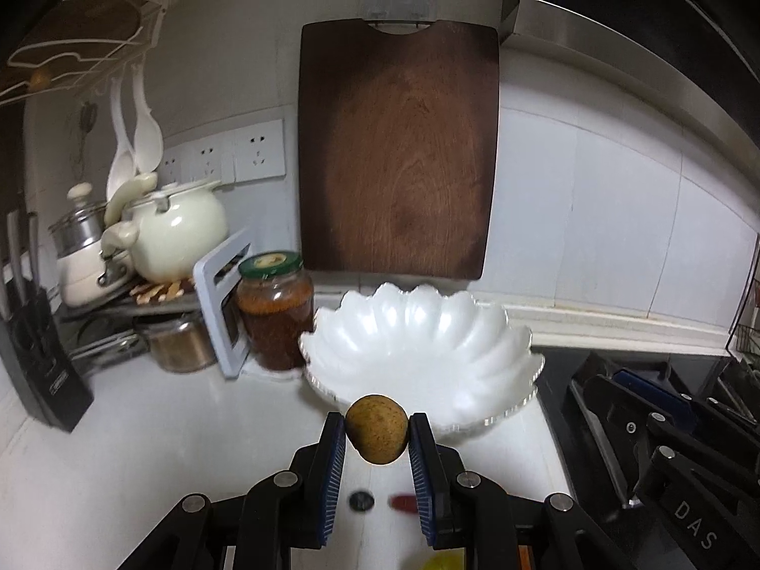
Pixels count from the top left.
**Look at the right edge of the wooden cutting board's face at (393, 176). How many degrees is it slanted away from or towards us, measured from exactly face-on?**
towards by 3 deg

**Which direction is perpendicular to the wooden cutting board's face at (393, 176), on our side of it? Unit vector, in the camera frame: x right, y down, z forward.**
(-0.09, 0.38, -0.92)

